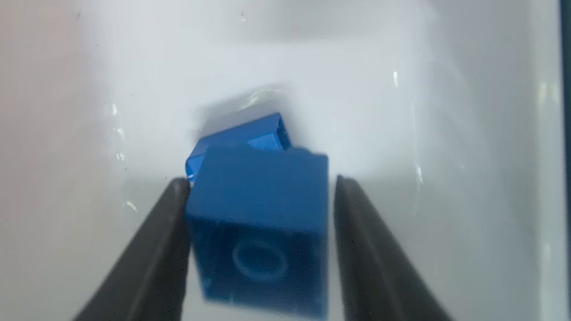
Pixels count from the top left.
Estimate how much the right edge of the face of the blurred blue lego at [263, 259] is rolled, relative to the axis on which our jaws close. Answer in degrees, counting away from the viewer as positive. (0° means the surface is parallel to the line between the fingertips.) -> -9
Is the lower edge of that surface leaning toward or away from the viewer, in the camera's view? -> Away
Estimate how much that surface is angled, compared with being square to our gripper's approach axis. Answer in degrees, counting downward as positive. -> -4
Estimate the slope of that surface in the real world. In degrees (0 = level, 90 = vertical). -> 15 deg
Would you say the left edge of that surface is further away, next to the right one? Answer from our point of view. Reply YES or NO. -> YES
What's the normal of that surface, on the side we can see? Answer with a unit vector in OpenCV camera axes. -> x=-0.10, y=0.71, z=-0.69
